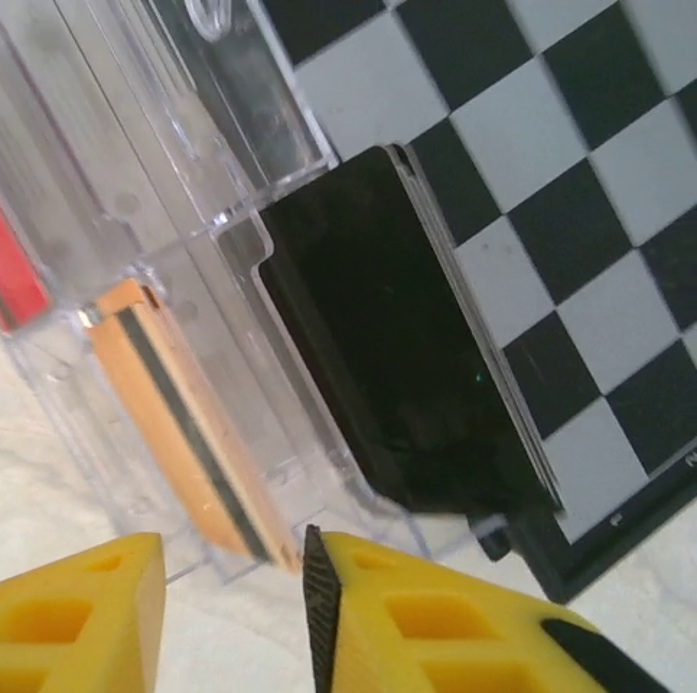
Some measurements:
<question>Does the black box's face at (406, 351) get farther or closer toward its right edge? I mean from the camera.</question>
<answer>Closer.</answer>
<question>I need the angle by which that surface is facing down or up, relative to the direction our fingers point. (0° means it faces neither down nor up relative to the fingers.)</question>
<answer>Down by 1 degree.</answer>
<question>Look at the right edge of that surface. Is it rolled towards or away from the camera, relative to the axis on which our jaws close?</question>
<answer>Towards.</answer>
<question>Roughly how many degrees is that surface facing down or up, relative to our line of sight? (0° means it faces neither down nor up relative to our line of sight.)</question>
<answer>Down by 25 degrees.</answer>
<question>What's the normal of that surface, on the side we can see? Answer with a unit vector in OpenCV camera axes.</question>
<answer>(-0.38, 0.39, -0.84)</answer>
